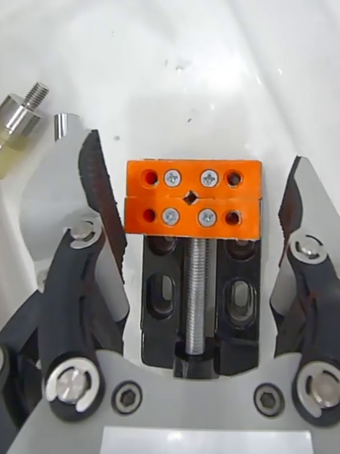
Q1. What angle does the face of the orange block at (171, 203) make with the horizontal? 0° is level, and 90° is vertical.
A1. 4 degrees.

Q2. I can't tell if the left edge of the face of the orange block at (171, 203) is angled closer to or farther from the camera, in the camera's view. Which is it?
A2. Farther from the camera.

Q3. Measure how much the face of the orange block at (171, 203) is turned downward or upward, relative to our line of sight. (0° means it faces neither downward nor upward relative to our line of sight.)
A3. 3 degrees downward.

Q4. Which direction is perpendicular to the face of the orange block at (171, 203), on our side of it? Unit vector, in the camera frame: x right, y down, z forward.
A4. x=-0.16, y=0.11, z=-0.98

